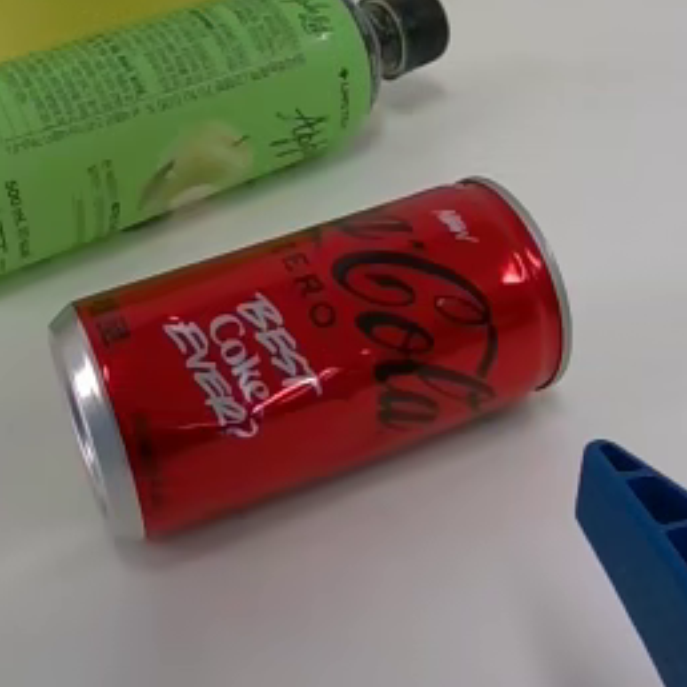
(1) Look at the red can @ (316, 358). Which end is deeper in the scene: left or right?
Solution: The right end
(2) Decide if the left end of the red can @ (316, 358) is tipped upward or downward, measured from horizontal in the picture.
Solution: Downward
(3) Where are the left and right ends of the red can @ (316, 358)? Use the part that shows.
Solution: (79, 443) and (557, 270)
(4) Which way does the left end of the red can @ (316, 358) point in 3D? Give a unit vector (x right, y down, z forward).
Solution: (-0.89, 0.33, -0.31)
